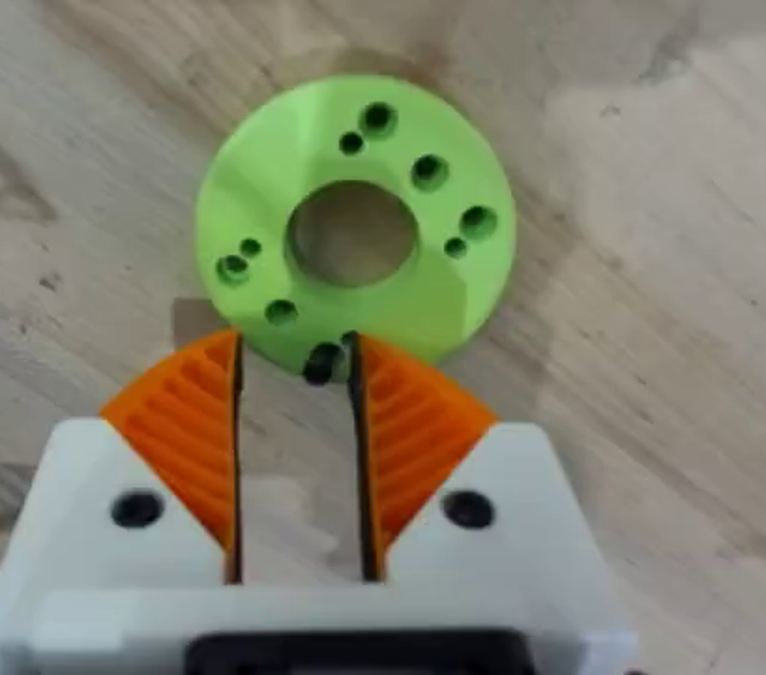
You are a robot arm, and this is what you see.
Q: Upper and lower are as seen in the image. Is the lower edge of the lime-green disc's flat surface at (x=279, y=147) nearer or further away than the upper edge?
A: Further away
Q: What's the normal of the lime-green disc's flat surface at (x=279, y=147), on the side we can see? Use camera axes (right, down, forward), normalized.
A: (0.05, 0.44, -0.90)
